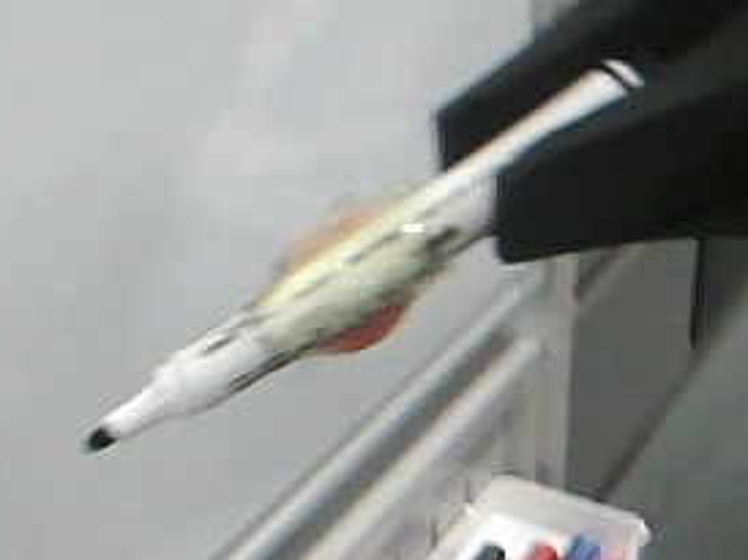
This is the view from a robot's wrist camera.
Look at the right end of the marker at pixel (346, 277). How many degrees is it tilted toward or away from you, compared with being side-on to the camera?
4° away.
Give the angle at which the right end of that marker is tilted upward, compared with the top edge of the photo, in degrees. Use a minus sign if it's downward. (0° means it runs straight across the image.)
35
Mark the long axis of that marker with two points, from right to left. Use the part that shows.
(635, 72) and (93, 456)
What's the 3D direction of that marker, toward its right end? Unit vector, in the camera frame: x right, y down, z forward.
[0.82, -0.57, 0.08]
